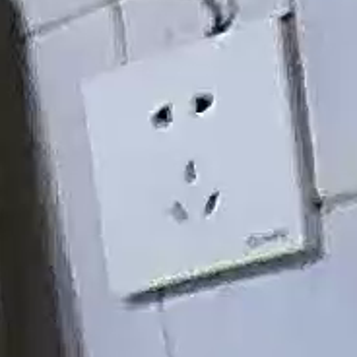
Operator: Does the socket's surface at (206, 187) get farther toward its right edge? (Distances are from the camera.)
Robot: No
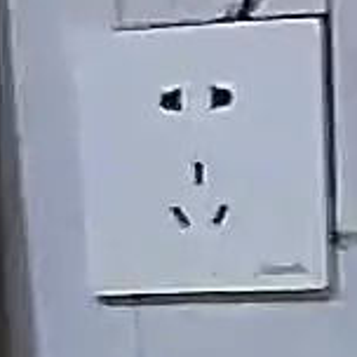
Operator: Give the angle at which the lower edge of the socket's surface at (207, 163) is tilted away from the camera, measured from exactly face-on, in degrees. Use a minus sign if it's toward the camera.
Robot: 3
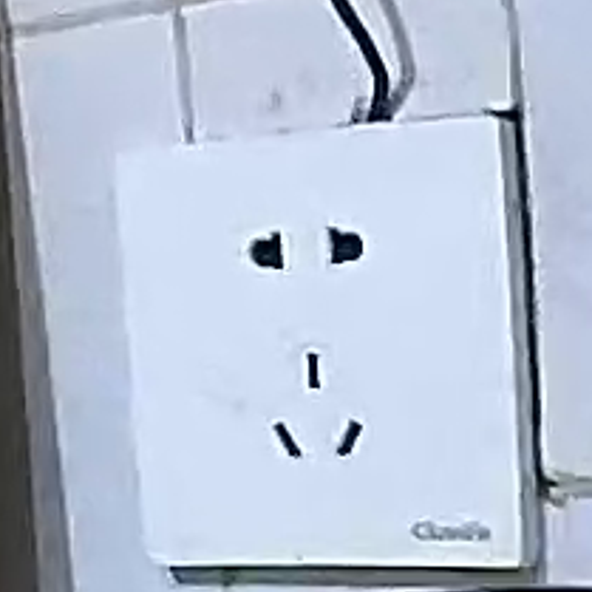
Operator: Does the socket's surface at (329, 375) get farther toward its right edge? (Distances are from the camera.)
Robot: No
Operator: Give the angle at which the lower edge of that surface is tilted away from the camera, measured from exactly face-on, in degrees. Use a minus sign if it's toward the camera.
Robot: 0
